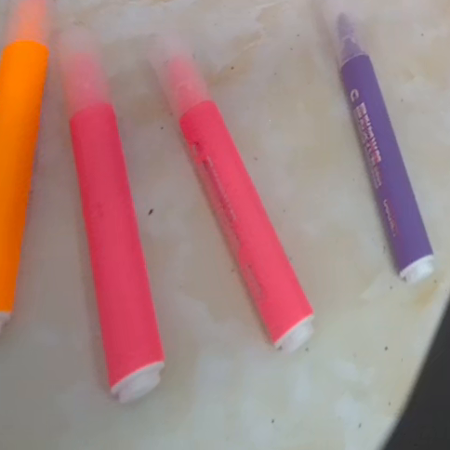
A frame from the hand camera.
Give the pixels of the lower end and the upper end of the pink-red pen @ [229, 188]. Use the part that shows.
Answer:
[298, 348] and [164, 37]
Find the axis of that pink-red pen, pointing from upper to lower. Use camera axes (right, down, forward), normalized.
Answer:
[0.45, 0.86, -0.25]
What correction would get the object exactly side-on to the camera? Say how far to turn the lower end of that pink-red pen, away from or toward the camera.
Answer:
turn it away from the camera by 17 degrees
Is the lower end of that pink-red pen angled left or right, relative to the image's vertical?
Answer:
right
